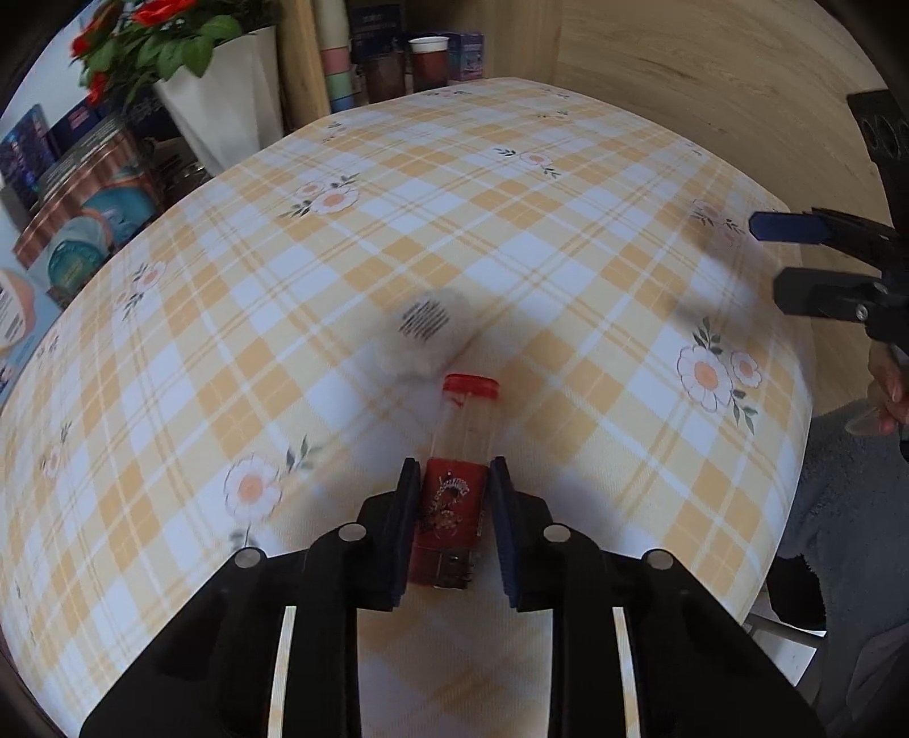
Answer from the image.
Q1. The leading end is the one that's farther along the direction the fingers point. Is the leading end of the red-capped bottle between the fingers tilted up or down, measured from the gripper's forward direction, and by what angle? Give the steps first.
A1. Ends: upper (472, 375); lower (437, 587)
Axis, lower to upper (right, down, forward): [0.15, -0.82, 0.55]
Fingers: [-0.02, -0.24, 0.97]
Result: 43 degrees up

